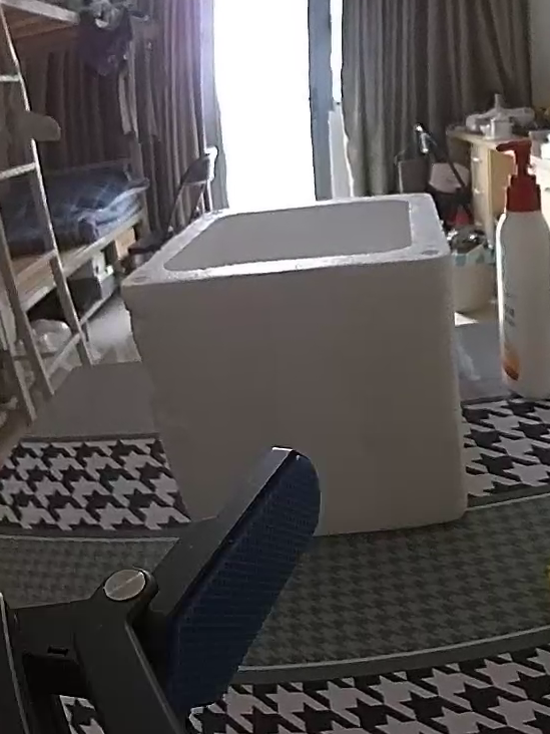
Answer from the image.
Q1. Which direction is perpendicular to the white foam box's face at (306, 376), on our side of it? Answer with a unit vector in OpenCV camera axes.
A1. x=-0.16, y=0.44, z=-0.89

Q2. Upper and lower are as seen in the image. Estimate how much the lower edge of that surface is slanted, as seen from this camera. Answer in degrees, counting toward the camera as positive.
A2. -27

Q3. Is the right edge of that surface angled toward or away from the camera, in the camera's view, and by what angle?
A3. 7° toward the camera

